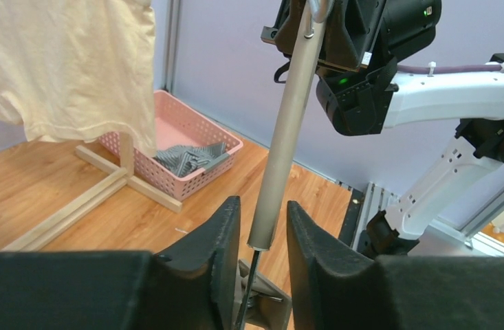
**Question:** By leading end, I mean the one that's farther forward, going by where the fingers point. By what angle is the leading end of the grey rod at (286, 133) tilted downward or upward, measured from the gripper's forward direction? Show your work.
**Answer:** Ends: upper (318, 5); lower (257, 249)
Axis, lower to upper (right, down, forward): (0.25, -0.97, 0.06)
Fingers: (0.05, -0.76, 0.65)
Result: 36 degrees up

